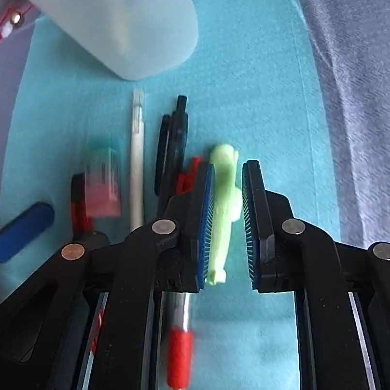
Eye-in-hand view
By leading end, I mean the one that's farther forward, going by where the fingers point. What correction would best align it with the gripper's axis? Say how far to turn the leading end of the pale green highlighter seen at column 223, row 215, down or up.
turn it down by 46 degrees
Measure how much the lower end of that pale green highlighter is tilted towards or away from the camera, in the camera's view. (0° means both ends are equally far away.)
towards by 5 degrees
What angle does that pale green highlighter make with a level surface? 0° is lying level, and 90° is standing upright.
4 degrees
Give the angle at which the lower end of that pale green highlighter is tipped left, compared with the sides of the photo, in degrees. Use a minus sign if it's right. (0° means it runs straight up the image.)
6
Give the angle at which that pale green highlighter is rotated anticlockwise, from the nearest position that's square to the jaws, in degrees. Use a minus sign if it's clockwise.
-8
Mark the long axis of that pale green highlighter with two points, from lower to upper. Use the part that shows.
column 215, row 286 and column 231, row 143
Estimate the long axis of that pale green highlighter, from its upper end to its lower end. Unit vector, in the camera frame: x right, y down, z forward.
(-0.14, 0.98, -0.14)
